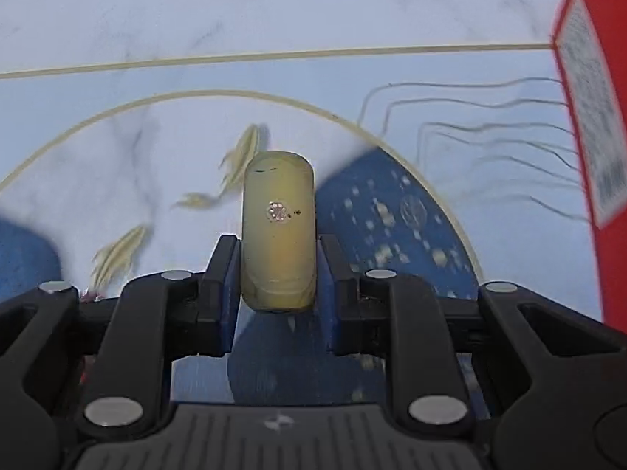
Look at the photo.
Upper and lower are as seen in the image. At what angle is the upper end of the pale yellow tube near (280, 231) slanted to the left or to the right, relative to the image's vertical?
3° to the right
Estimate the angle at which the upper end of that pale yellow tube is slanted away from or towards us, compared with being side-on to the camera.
26° away from us
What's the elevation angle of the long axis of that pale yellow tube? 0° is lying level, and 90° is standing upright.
5°
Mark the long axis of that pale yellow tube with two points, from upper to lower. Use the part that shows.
(284, 151) and (277, 311)
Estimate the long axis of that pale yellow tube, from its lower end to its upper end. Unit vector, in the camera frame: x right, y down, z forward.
x=0.01, y=-0.91, z=0.42
